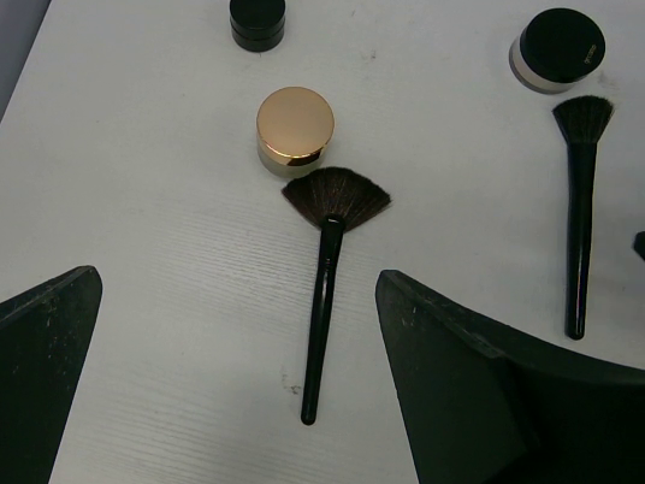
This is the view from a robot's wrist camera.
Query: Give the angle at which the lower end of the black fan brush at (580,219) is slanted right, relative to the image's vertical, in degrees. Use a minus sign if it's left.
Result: -2
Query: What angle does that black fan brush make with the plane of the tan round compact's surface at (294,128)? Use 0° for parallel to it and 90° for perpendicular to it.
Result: 1°
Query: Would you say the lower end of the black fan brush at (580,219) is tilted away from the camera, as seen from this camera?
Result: no
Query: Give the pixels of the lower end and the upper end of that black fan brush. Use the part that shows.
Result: (575,339) and (584,97)
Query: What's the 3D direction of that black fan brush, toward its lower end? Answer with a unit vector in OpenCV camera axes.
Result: [-0.16, 0.97, -0.20]
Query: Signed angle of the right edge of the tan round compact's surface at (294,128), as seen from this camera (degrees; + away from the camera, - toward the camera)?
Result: 4
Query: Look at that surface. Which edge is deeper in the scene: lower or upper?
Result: upper
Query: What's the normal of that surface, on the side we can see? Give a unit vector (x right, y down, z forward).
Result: [0.12, -0.16, -0.98]
